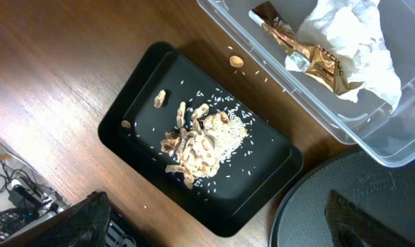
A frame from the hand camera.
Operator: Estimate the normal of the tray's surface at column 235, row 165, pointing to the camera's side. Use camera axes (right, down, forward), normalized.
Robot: [-0.20, 0.19, -0.96]
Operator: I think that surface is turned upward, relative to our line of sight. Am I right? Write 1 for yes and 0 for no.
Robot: 0
